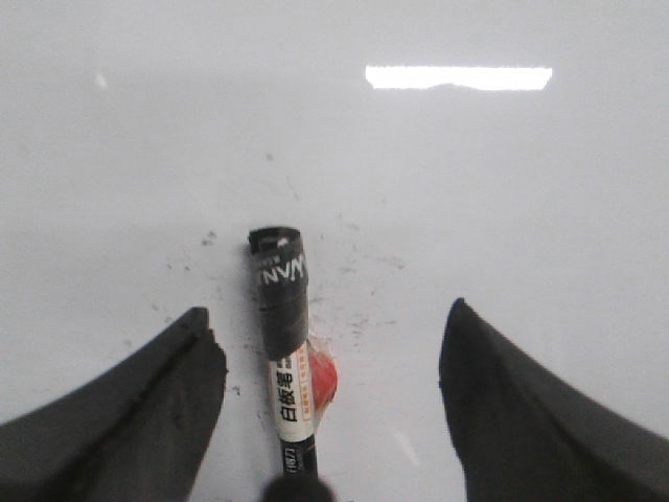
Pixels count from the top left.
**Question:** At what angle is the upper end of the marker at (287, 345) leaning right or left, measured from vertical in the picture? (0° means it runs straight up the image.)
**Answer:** left by 7 deg

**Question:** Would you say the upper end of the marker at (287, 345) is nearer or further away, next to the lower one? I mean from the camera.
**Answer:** nearer

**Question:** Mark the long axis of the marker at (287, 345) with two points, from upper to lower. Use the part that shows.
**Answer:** (273, 227) and (303, 477)

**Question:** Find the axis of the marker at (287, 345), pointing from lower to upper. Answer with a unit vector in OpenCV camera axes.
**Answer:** [-0.08, -0.95, -0.31]

